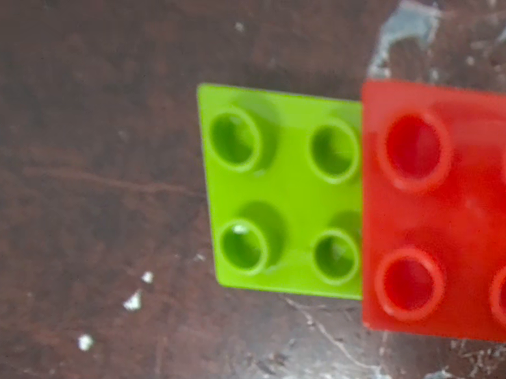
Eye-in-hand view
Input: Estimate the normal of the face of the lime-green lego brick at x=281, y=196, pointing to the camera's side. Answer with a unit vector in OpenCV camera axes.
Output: x=-0.45, y=0.01, z=-0.89
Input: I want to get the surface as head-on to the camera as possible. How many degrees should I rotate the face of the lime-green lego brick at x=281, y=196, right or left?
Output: turn it 24° right
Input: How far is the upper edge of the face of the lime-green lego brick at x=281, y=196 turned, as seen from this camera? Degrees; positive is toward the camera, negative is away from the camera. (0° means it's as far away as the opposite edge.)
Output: 1
